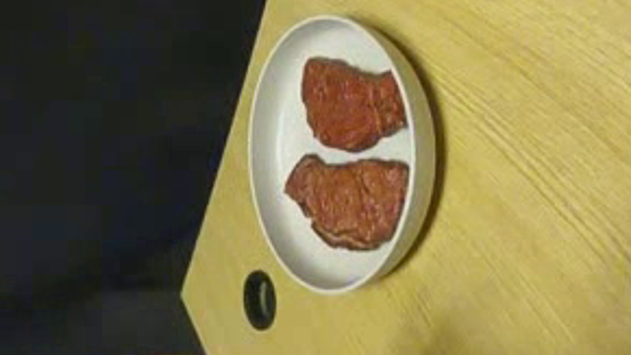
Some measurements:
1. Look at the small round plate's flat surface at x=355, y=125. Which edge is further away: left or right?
Left.
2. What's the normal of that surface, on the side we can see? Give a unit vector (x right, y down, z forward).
x=-0.83, y=-0.02, z=-0.55
